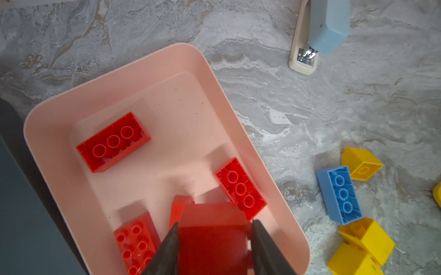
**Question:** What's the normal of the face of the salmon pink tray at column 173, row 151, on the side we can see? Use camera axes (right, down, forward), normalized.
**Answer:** x=0.17, y=-0.18, z=-0.97

